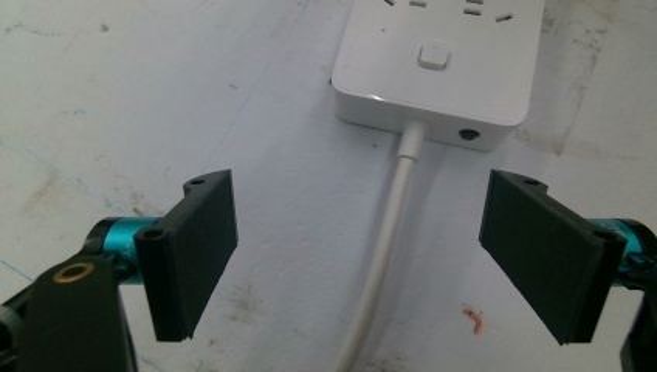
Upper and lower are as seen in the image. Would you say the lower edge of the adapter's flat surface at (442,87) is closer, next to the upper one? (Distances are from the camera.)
Yes

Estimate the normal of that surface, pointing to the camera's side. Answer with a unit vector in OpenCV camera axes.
[-0.10, -0.25, -0.96]

